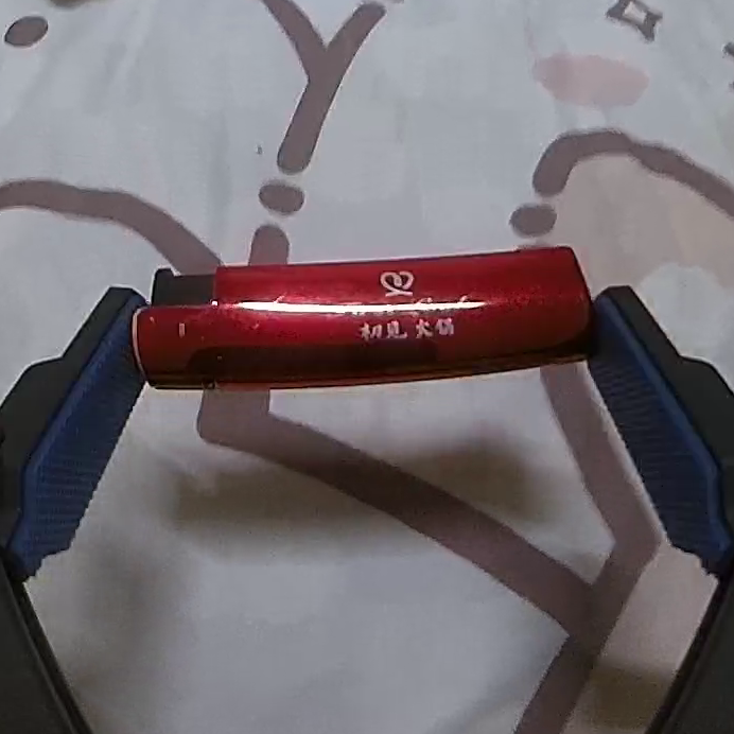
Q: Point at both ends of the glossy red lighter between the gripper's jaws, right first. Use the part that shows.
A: (593,298) and (129,336)
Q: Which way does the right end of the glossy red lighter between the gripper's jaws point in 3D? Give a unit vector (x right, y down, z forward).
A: [0.99, -0.09, 0.07]
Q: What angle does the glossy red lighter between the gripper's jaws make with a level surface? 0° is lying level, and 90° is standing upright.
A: 0 deg
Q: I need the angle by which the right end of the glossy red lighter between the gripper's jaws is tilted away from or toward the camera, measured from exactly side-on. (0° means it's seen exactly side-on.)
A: 4 deg away
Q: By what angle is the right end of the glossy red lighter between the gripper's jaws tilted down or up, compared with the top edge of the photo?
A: 5 deg up
